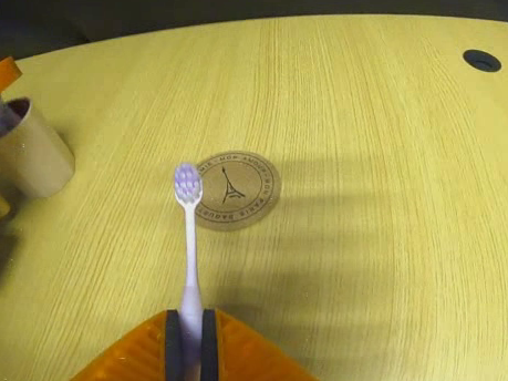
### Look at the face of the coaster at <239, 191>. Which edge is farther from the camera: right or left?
the left edge

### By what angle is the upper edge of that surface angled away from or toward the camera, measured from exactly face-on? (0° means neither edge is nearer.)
35 degrees away from the camera

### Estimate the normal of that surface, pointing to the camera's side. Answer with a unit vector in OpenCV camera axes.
(-0.11, -0.57, -0.82)

